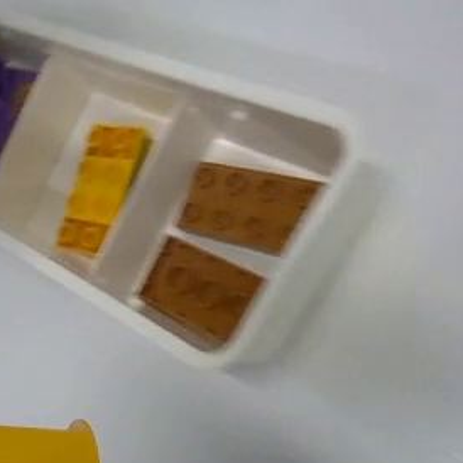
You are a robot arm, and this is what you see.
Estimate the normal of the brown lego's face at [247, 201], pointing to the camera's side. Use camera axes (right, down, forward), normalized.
[-0.41, -0.31, -0.86]
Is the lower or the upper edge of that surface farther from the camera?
upper
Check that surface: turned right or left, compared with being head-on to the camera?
left
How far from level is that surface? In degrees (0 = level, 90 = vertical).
1 deg
